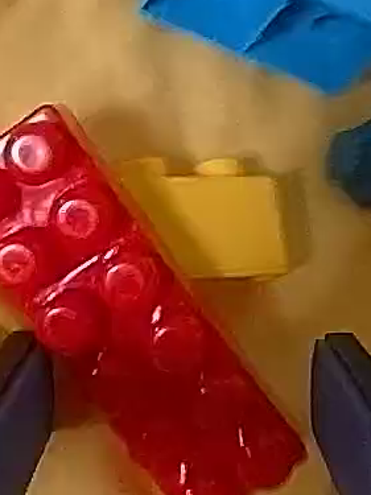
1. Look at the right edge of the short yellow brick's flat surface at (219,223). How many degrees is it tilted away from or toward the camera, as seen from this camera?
26 degrees away from the camera
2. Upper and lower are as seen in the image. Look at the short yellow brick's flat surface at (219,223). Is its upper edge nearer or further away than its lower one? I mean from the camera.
further away
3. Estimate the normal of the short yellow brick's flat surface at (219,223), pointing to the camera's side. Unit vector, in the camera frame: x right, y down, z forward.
(0.39, -0.18, -0.90)
